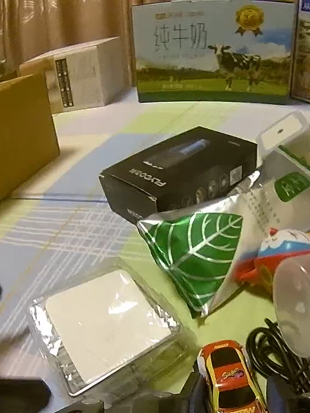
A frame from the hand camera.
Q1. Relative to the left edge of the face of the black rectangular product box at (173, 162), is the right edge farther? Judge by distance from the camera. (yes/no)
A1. no

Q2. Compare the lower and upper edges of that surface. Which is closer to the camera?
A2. the lower edge

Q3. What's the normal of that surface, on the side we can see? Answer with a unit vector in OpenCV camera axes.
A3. (-0.13, -0.81, -0.57)

